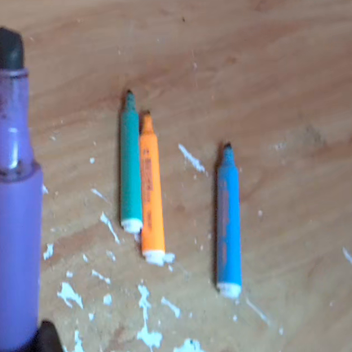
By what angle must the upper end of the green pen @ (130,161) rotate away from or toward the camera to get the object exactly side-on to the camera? turn it toward the camera by 30 degrees
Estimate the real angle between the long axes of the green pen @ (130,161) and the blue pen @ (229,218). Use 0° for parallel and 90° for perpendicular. 8 degrees
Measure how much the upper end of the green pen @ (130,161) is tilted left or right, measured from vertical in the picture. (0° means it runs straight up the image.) left by 1 degree
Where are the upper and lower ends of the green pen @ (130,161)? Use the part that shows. (128,90) and (131,233)
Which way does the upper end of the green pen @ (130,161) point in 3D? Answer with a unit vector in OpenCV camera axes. [-0.06, -0.89, 0.45]
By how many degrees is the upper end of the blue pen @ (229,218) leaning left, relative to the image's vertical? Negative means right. 1
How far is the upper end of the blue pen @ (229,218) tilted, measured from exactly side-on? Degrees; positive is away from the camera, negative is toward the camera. 26
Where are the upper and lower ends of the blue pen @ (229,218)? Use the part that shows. (228,144) and (230,298)
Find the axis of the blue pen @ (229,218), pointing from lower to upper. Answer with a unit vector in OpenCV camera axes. [0.07, -0.86, 0.50]
